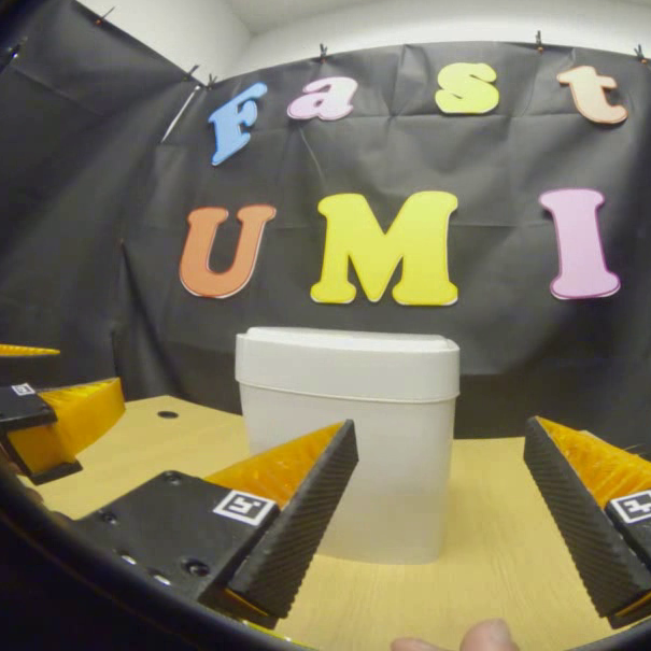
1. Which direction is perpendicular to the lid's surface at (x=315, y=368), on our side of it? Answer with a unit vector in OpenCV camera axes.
x=-0.25, y=0.05, z=-0.97
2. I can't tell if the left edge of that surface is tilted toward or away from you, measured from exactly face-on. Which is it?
Away from me
